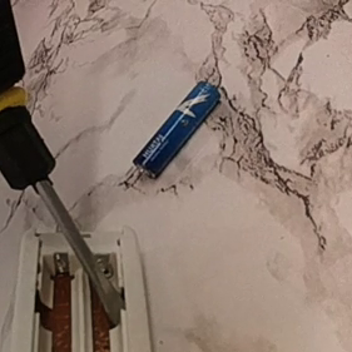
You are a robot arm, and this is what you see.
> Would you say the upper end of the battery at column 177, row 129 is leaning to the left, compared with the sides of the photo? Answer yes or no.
no
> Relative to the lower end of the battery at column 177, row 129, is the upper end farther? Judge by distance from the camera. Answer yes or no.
yes
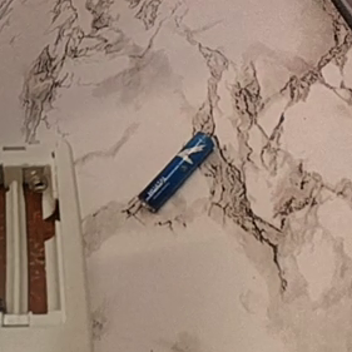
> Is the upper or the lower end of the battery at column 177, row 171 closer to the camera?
lower
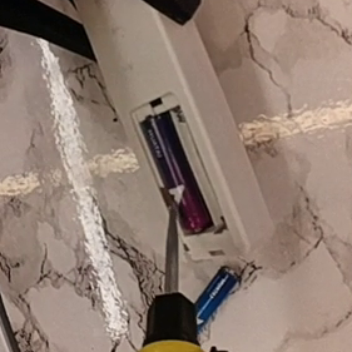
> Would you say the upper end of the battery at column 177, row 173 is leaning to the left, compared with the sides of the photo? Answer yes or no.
yes
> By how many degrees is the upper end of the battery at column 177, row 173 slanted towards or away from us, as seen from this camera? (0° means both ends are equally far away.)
3 deg towards
